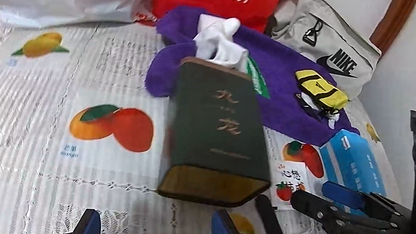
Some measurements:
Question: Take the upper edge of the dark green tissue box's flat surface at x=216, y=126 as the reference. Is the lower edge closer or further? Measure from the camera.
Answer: closer

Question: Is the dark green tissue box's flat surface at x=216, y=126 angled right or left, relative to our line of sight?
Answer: right

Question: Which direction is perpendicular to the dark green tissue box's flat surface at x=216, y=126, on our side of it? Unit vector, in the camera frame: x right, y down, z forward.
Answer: [0.35, -0.61, -0.71]

